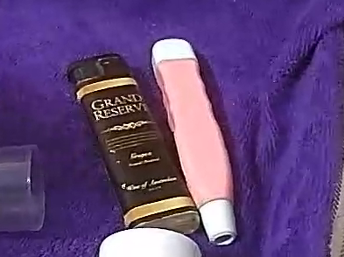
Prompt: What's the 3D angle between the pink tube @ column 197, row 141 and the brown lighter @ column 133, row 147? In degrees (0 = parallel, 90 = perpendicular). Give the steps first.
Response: Ends: upper column 167, row 38; lower column 224, row 245
Axis, lower to upper (right, down, forward): x=-0.18, y=-0.76, z=0.63
Other ends: upper column 92, row 54; lower column 173, row 241
Other axis, lower to upper: x=-0.36, y=-0.72, z=0.59
Result: 10 degrees

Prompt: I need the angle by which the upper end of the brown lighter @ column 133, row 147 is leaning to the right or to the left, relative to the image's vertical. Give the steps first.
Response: Ends: upper column 92, row 54; lower column 173, row 241
Result: to the left by 23 degrees

